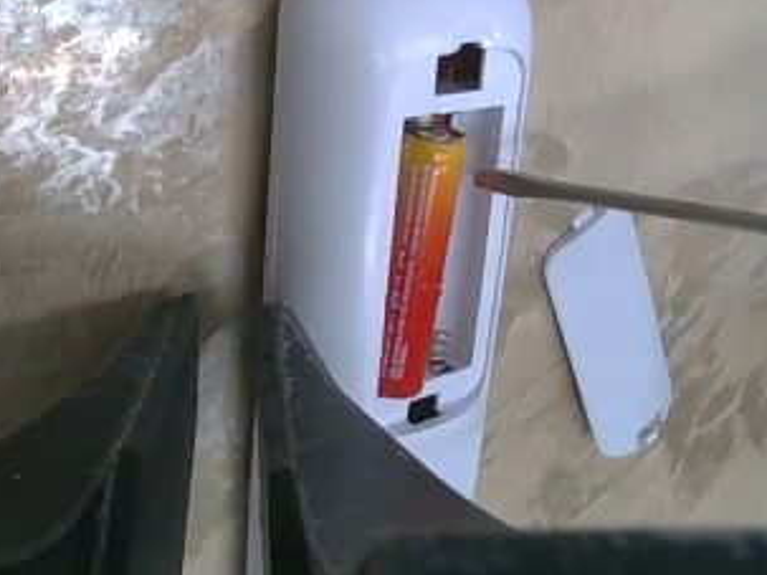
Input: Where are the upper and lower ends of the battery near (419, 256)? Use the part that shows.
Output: (435, 116) and (402, 399)
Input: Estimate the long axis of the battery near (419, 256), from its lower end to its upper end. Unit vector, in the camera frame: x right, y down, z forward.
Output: (0.11, -0.94, -0.33)
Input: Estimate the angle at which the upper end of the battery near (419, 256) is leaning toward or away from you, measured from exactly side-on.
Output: 18 degrees toward
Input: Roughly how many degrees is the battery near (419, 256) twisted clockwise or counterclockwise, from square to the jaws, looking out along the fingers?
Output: 5 degrees CW
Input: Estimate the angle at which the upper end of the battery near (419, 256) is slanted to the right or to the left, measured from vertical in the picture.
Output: 7 degrees right
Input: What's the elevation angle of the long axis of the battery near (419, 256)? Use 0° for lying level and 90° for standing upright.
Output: 2 degrees
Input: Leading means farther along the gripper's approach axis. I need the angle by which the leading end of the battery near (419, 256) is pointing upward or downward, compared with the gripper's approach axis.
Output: 55 degrees up
